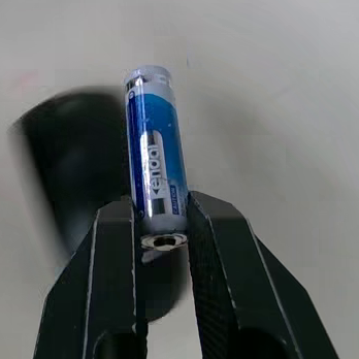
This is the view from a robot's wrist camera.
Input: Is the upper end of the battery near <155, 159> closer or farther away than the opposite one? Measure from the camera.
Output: Farther away
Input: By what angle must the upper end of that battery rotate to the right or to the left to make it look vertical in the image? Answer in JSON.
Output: {"turn": "right", "degrees": 6}
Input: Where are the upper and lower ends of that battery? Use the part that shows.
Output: <146, 66> and <164, 250>
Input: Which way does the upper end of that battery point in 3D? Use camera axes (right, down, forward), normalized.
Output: (-0.11, -0.85, 0.52)
